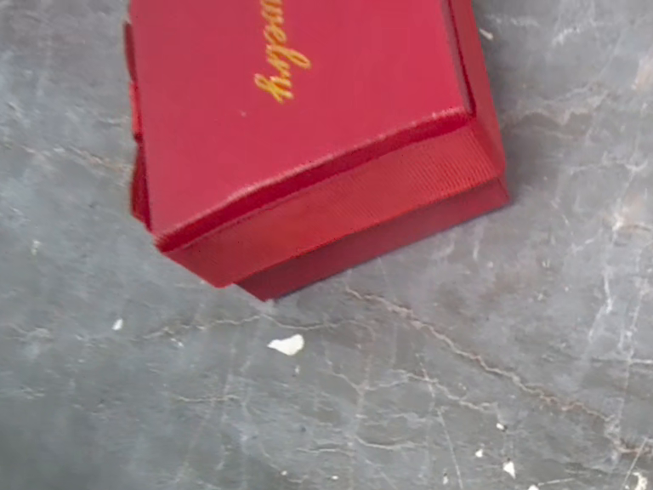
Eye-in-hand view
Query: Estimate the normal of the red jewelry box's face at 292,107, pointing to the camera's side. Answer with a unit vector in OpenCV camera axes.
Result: (-0.56, -0.47, -0.68)
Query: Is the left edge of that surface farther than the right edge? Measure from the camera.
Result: yes
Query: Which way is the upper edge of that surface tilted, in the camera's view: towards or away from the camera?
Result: away
